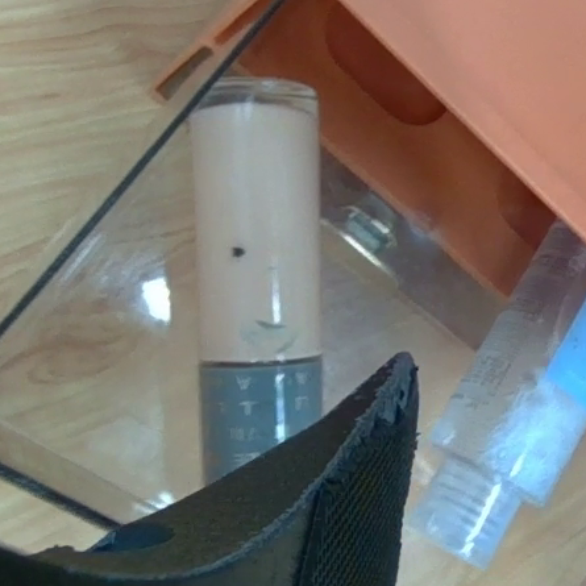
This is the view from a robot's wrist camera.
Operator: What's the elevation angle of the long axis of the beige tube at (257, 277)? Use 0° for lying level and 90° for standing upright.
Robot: 9°
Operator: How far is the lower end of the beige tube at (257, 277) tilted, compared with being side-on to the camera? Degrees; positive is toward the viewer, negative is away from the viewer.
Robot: -9
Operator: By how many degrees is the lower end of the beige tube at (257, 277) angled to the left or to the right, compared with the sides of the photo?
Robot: 0°
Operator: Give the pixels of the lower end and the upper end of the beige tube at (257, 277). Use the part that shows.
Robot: (259, 477) and (256, 79)
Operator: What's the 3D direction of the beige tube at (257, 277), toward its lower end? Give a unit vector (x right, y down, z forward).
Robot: [0.01, 0.99, 0.16]
